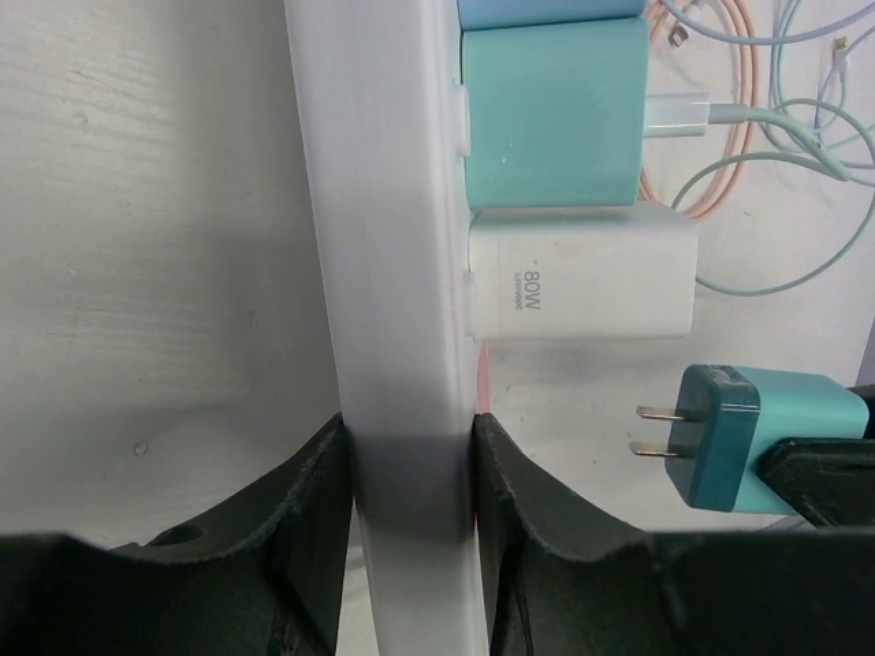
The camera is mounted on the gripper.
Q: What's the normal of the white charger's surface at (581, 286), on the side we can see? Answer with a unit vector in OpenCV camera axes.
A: [-0.01, 0.29, -0.96]
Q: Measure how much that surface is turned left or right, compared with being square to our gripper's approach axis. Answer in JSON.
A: {"direction": "none", "degrees": 0}
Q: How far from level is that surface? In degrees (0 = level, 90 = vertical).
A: 38 degrees.
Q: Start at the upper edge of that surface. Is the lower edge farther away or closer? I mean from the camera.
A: Farther away.
